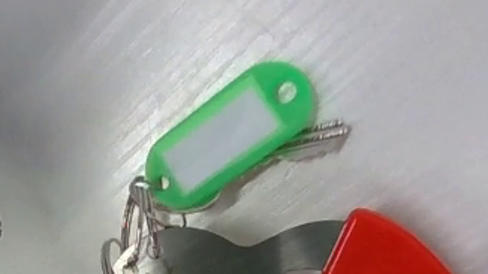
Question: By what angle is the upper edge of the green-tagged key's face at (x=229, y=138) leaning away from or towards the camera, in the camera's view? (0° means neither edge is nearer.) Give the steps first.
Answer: Normal (right, down, forward): (-0.19, -0.12, -0.97)
Result: 7 degrees away from the camera

